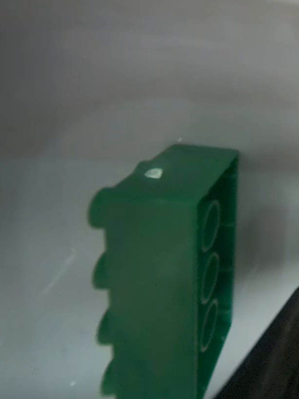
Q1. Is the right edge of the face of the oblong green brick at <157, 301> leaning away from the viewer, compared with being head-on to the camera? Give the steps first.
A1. Normal (right, down, forward): [-0.44, 0.42, -0.80]
Result: no

